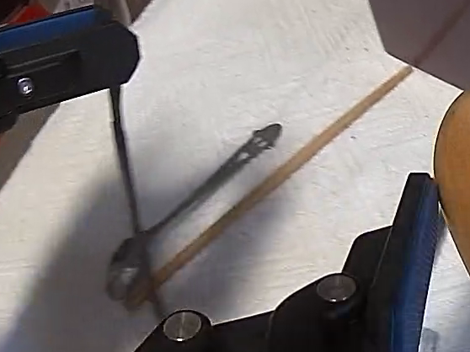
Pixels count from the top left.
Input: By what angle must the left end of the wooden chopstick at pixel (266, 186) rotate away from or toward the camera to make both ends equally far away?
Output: turn it 3 degrees away from the camera
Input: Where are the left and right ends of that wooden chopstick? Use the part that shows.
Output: (126, 306) and (412, 66)
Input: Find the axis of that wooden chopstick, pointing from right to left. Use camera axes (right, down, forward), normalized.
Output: (-0.78, 0.63, -0.01)
